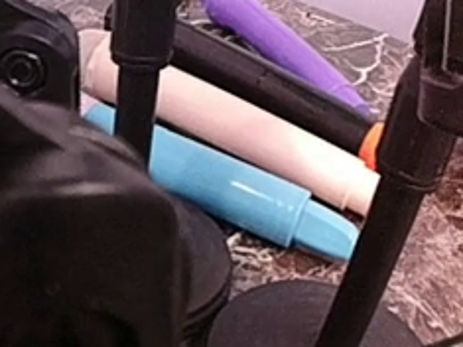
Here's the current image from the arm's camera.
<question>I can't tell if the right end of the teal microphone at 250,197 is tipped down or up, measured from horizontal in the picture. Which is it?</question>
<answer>Down.</answer>
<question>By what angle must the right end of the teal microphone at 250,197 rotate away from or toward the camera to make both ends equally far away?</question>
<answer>Turn it away from the camera by 7 deg.</answer>
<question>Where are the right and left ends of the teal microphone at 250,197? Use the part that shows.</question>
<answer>353,249 and 145,148</answer>
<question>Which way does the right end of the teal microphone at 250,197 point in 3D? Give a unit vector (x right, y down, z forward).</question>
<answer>(0.90, 0.41, -0.16)</answer>
